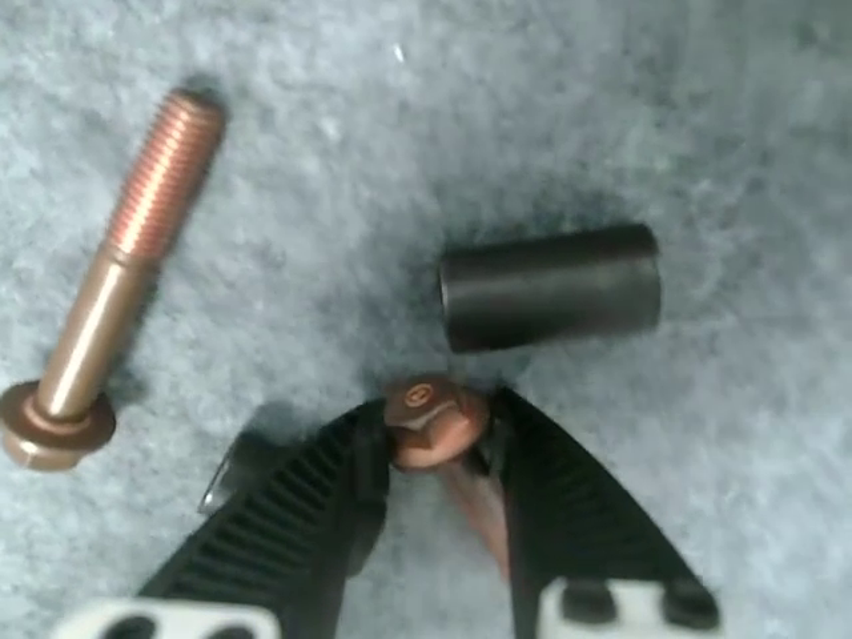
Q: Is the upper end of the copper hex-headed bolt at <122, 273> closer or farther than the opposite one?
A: Closer.
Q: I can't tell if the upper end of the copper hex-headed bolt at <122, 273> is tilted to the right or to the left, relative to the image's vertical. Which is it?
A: Right.
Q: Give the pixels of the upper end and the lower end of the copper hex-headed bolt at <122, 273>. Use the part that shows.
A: <203, 91> and <36, 469>
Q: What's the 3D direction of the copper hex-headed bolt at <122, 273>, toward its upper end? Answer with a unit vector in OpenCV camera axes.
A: (0.52, -0.79, -0.32)
